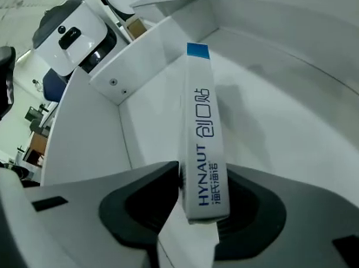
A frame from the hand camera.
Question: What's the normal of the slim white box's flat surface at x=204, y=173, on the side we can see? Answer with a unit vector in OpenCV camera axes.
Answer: x=-0.01, y=-0.34, z=-0.94

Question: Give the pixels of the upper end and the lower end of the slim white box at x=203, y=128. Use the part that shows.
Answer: x=198, y=42 and x=206, y=222

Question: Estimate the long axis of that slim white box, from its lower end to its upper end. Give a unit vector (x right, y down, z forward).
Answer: x=0.04, y=-0.95, z=0.31

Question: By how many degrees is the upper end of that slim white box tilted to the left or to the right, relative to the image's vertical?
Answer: left by 3 deg

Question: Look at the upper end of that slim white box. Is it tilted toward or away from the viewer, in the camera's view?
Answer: away

